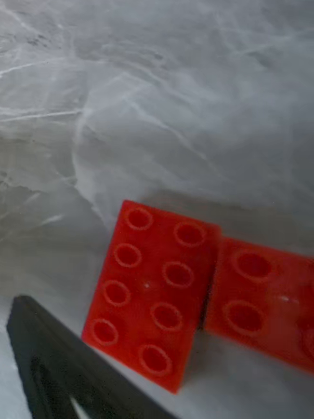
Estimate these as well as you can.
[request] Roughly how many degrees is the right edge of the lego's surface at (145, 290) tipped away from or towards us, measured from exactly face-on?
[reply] towards by 7°
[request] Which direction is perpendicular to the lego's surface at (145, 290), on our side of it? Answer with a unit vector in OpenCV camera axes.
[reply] [-0.10, -0.28, -0.95]
